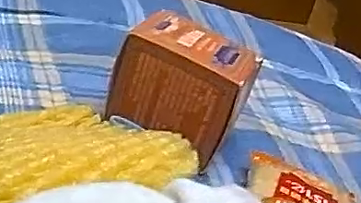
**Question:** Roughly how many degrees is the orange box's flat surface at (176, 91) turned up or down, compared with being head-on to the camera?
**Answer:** down by 20°

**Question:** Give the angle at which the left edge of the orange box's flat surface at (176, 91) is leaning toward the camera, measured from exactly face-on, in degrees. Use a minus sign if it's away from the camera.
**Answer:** -18

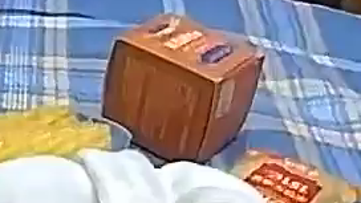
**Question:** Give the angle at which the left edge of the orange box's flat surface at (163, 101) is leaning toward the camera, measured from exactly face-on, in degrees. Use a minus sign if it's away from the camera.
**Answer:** -30

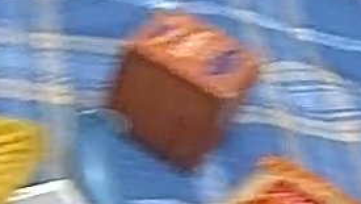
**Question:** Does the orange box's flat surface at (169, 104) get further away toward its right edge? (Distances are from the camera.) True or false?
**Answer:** false

